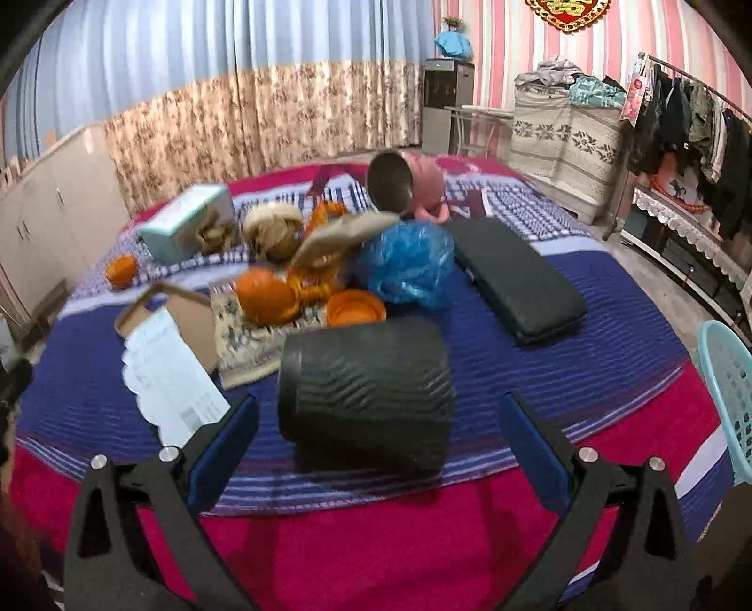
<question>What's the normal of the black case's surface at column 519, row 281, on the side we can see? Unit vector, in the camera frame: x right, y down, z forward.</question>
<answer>(-0.08, -0.68, -0.73)</answer>
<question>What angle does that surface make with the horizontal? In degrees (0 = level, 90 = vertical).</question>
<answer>4°</answer>
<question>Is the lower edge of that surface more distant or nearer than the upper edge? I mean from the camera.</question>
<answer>nearer</answer>
